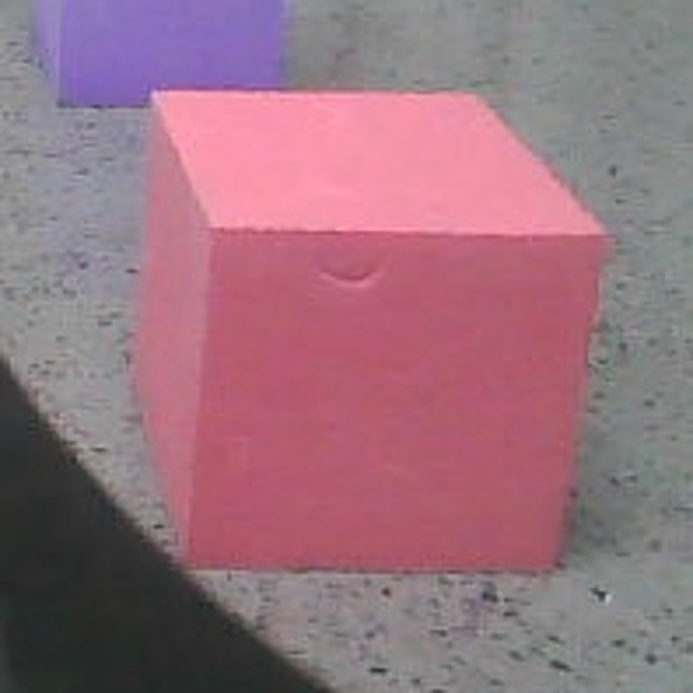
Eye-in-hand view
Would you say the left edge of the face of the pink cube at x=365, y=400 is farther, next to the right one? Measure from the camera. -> no
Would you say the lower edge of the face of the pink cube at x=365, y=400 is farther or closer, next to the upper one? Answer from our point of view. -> farther
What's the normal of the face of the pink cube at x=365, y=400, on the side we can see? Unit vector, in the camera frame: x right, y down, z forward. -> (0.20, 0.49, -0.85)
